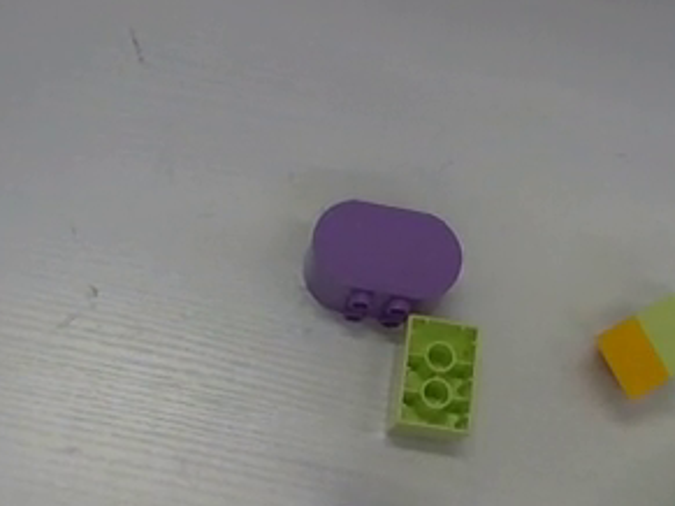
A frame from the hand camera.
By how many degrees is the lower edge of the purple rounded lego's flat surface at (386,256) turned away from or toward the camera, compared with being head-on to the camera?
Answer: 23 deg toward the camera
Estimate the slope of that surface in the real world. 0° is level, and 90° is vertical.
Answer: 1 deg
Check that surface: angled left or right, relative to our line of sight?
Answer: right
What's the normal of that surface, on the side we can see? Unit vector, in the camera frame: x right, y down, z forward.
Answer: [0.15, -0.38, -0.91]
